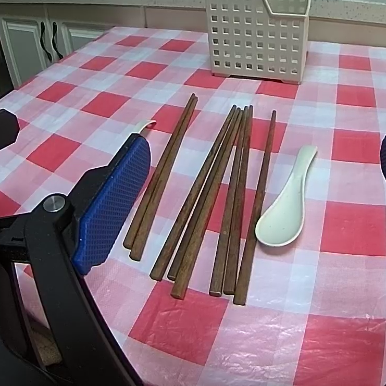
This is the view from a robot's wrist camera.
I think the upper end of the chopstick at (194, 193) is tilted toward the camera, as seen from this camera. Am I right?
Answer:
No
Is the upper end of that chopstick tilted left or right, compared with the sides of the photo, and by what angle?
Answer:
25° right
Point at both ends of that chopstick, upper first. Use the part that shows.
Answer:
(235, 106) and (153, 279)
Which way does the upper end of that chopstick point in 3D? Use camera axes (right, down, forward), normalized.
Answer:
(0.35, -0.73, 0.59)
